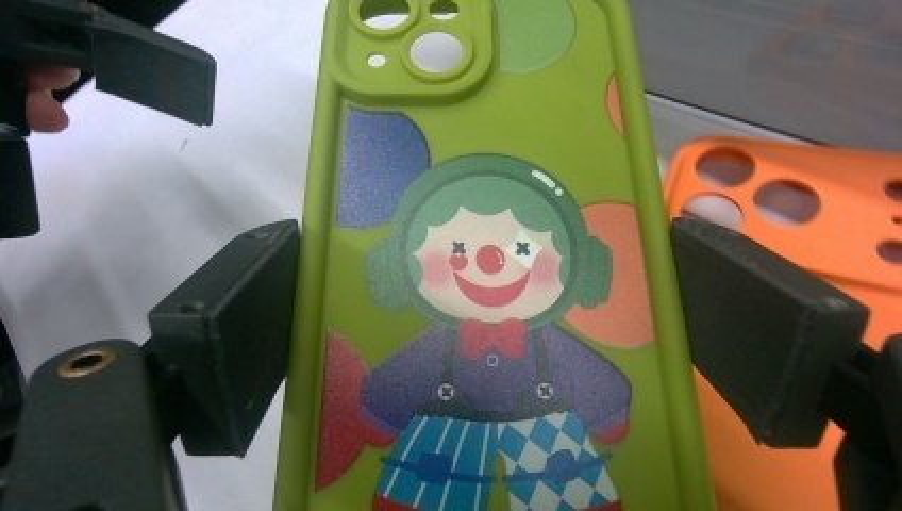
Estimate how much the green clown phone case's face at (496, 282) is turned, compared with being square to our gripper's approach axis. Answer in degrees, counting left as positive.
3
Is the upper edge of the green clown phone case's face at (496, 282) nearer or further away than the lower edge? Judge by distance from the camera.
further away
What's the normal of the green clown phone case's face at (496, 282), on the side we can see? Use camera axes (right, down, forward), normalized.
(-0.04, -0.32, -0.95)
